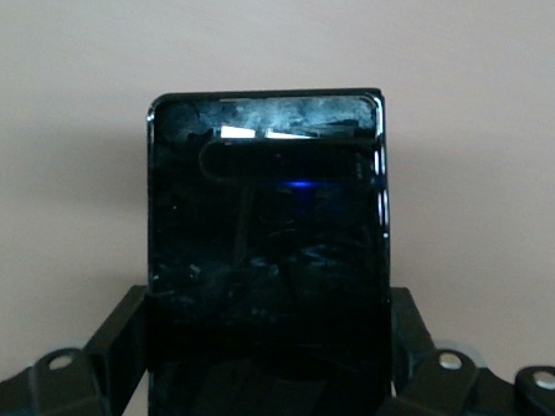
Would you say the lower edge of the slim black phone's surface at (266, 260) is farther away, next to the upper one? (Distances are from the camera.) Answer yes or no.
Yes.

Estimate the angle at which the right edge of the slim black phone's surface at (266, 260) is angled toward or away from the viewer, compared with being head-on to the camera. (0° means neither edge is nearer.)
5 deg toward.

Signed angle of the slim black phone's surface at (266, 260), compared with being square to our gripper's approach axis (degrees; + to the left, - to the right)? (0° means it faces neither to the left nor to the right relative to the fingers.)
1

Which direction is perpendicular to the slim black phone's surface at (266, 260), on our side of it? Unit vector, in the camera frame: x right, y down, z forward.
(-0.07, 0.12, -0.99)

